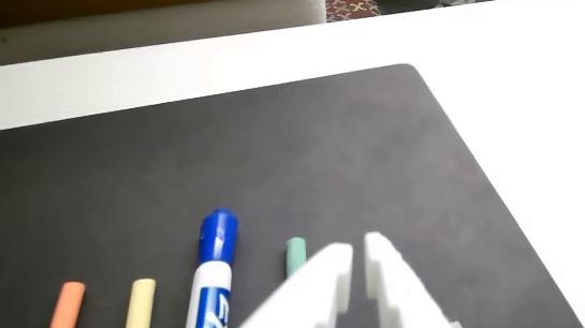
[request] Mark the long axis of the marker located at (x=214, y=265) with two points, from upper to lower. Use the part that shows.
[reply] (x=221, y=209) and (x=207, y=327)
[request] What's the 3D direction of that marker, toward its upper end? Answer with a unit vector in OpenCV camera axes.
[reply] x=-0.04, y=-0.80, z=0.60
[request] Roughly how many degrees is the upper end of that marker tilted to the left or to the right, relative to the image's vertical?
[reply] 7° to the right.
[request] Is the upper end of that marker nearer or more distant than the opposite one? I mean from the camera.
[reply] More distant.
